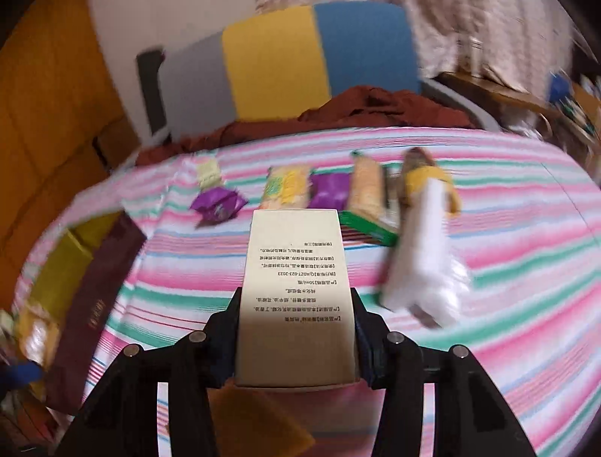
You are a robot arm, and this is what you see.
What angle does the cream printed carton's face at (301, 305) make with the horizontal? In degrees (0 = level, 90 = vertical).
11 degrees

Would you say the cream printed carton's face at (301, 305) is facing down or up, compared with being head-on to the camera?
Up

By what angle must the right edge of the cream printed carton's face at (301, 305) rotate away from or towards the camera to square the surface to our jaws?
0 degrees

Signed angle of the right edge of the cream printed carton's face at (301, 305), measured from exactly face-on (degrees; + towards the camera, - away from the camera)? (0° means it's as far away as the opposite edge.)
-2

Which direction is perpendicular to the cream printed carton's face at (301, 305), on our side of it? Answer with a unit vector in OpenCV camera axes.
x=0.02, y=-0.66, z=-0.75

